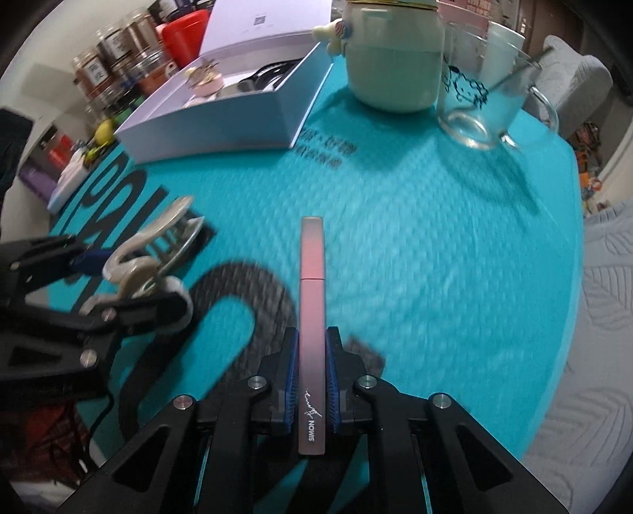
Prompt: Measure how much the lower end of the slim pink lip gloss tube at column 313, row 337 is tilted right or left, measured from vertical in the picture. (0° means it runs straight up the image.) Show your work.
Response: Ends: lower column 313, row 455; upper column 312, row 216
Result: 0°

